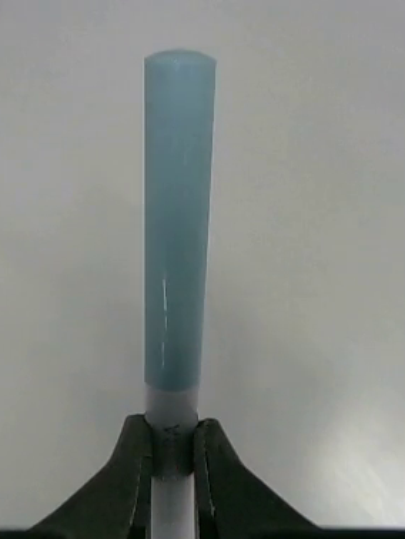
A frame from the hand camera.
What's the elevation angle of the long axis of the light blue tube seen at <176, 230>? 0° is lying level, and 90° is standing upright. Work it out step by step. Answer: Ends: upper <178, 50>; lower <175, 391>
Axis, lower to upper (right, down, forward): (0.03, -0.92, -0.40)
Up: (-0.16, -0.27, -0.95)
Result: 38 deg
